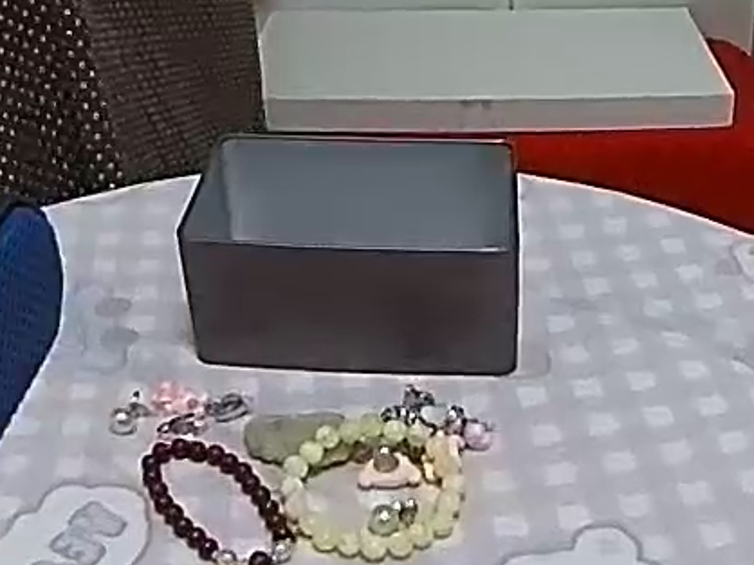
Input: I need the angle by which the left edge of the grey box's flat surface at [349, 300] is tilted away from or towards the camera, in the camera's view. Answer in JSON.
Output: {"direction": "away", "degrees": 8}
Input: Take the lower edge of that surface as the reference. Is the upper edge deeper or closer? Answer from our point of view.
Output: closer
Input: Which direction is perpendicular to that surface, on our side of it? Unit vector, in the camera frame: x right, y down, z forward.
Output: (-0.09, 0.57, -0.82)
